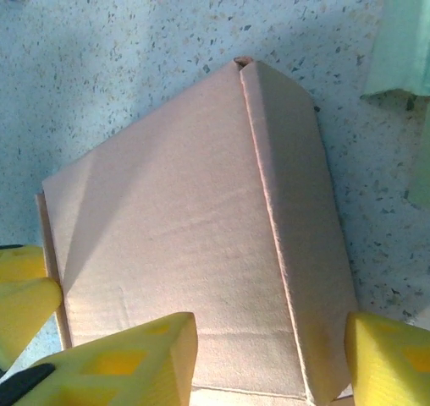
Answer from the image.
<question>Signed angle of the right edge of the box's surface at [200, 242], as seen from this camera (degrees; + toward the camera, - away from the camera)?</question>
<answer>46</answer>
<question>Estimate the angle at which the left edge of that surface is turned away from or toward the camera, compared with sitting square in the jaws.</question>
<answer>Away by 34°.</answer>
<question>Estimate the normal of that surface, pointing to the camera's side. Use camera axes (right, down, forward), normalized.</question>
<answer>x=-0.68, y=0.05, z=-0.73</answer>
